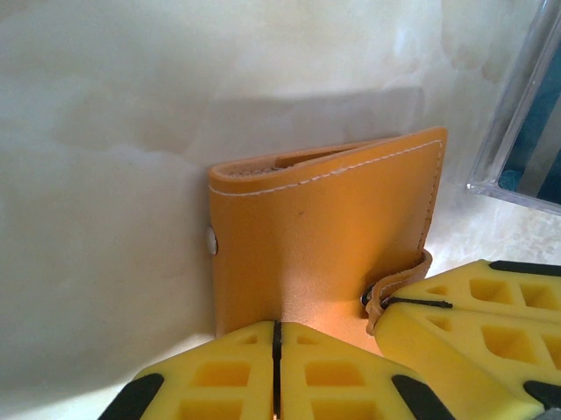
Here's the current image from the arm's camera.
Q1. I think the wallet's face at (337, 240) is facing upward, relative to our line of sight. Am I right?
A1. no

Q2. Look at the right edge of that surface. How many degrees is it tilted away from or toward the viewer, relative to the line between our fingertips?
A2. away from the viewer by 34 degrees

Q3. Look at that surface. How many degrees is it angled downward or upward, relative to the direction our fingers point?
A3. downward by 2 degrees

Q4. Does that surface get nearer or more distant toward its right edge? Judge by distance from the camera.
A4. more distant

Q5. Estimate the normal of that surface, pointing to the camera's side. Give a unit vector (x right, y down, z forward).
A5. [0.56, 0.39, -0.73]

